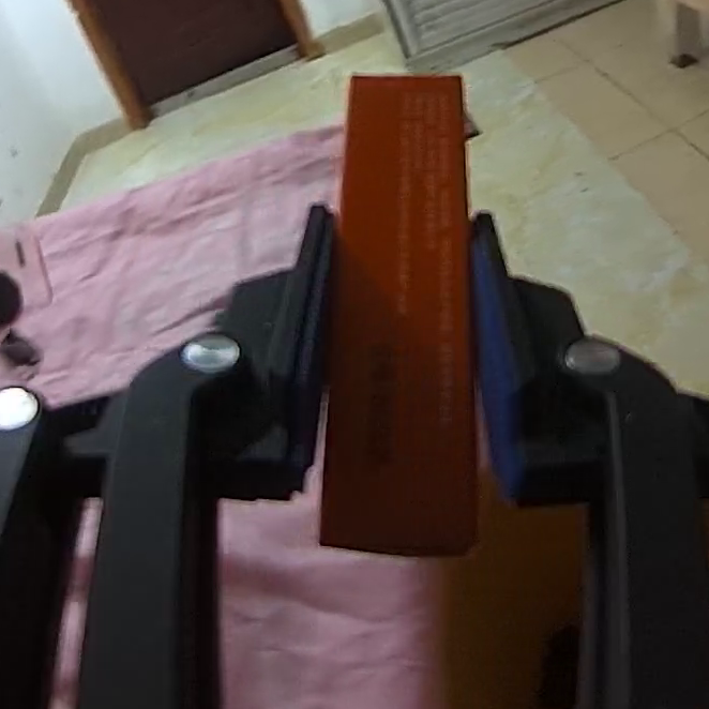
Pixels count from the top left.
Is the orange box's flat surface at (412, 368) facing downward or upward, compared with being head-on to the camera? upward
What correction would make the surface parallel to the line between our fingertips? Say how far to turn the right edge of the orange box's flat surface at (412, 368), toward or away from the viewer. 0 degrees
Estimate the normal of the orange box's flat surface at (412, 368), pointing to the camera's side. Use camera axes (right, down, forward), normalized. [-0.06, -0.33, -0.94]
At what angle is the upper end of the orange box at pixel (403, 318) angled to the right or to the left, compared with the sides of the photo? 0 degrees
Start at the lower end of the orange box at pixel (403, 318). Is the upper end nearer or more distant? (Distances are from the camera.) more distant
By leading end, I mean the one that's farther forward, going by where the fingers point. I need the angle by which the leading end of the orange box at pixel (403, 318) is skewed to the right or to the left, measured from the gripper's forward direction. 0 degrees
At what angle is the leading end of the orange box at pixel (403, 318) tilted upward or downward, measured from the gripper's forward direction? 32 degrees upward
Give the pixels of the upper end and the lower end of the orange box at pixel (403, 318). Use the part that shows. (402, 76) and (405, 555)
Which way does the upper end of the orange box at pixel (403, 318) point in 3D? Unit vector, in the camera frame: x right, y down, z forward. [0.03, -0.95, 0.32]
